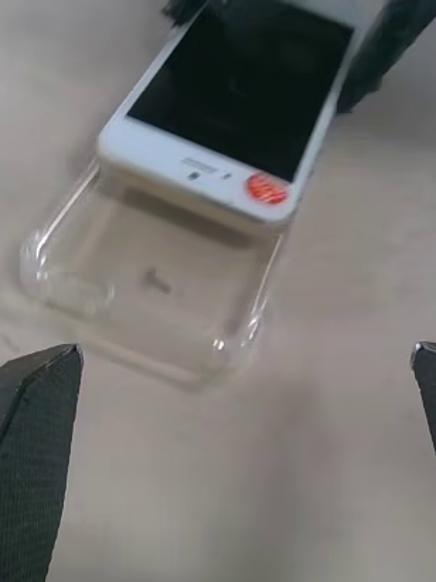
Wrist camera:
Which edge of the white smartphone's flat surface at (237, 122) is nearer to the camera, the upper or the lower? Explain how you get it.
Normal (right, down, forward): x=0.20, y=-0.57, z=-0.80
Result: lower
